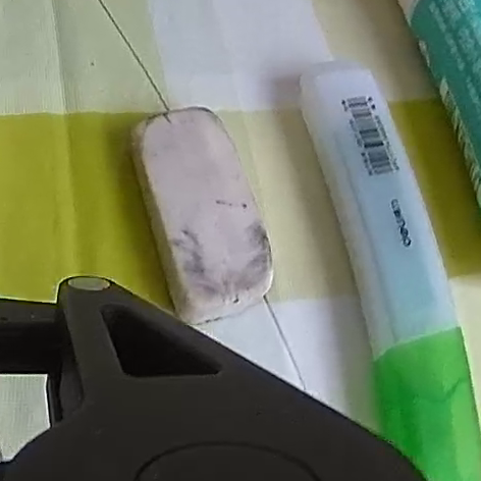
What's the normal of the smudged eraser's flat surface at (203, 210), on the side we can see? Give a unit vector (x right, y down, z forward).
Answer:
x=0.26, y=-0.46, z=-0.85
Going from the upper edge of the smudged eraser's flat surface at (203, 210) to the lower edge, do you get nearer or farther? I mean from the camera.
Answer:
nearer
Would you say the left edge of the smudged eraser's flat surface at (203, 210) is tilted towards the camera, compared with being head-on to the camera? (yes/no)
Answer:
yes
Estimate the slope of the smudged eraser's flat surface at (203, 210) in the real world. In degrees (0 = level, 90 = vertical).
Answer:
2 degrees
